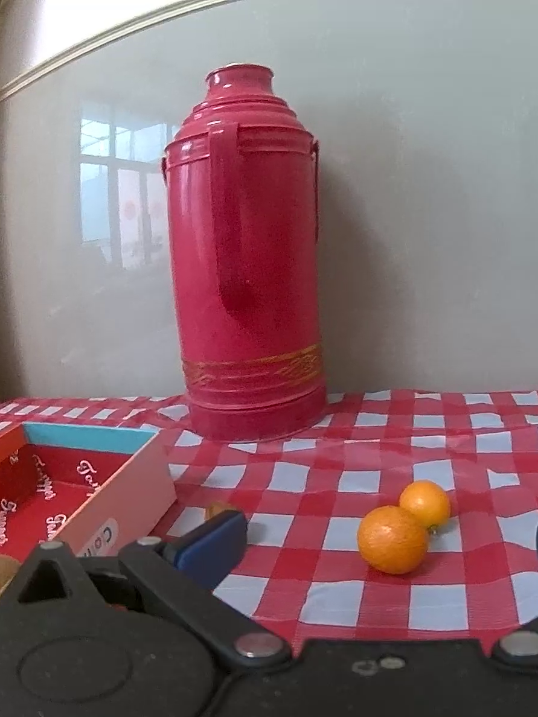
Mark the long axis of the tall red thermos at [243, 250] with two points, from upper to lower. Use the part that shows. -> [253, 63] and [252, 440]
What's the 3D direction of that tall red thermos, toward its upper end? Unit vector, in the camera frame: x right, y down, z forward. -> [-0.04, -0.96, -0.28]
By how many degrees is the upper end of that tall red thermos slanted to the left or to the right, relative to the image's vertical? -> 0 degrees
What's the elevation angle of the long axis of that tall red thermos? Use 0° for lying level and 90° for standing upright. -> 86 degrees
